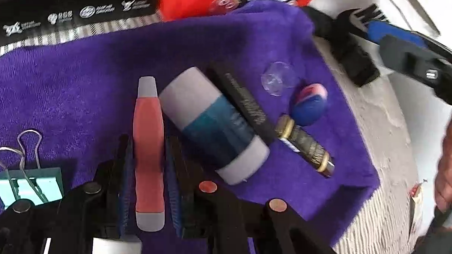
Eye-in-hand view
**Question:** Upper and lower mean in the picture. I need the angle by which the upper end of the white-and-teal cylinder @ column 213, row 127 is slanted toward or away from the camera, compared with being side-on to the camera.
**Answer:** 5 deg toward the camera

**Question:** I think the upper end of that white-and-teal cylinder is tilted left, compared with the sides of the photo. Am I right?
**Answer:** Yes

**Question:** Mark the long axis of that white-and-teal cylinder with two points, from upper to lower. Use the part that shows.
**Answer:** column 174, row 79 and column 251, row 175

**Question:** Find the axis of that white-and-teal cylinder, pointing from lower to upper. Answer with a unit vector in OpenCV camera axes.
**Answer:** x=-0.63, y=-0.77, z=-0.11

